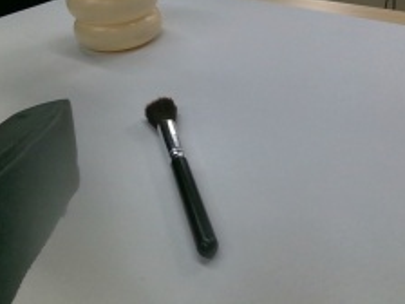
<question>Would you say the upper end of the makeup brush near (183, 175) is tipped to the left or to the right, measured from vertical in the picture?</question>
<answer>left</answer>
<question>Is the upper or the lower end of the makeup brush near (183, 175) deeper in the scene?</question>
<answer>upper</answer>
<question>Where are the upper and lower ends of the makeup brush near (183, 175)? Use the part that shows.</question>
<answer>(157, 99) and (211, 257)</answer>
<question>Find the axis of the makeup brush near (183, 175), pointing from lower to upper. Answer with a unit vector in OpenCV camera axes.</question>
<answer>(-0.27, -0.59, 0.76)</answer>
